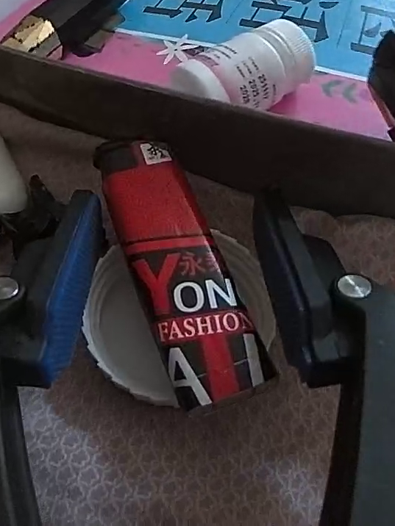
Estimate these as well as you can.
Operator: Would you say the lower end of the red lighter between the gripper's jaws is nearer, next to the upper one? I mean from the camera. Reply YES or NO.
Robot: YES
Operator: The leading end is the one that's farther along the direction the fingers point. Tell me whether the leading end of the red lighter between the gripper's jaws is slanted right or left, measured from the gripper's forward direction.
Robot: left
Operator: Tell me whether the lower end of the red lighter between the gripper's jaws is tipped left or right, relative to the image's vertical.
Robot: right
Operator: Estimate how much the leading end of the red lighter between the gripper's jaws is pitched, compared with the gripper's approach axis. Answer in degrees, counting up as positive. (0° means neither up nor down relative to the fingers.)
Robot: 25
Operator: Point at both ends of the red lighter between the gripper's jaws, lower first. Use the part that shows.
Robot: (235, 400) and (128, 135)
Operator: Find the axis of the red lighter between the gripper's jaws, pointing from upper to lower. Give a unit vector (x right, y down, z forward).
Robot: (0.35, 0.83, -0.43)
